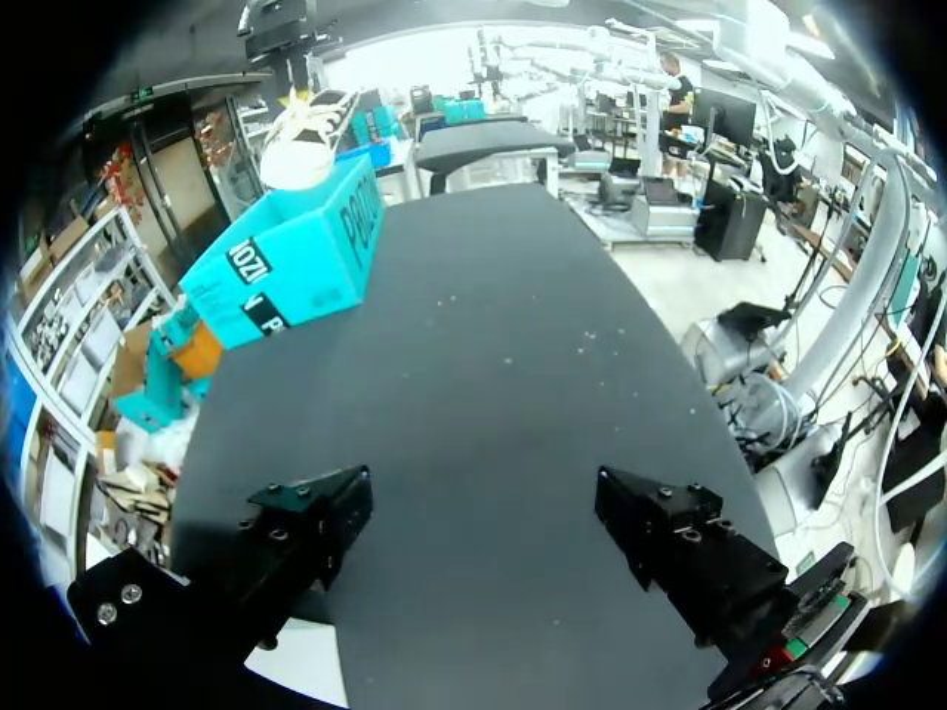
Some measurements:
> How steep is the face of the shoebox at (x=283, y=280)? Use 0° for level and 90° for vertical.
90 degrees
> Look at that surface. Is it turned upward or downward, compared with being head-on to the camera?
downward
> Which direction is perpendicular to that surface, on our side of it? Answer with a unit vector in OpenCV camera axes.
[0.18, 0.72, -0.68]
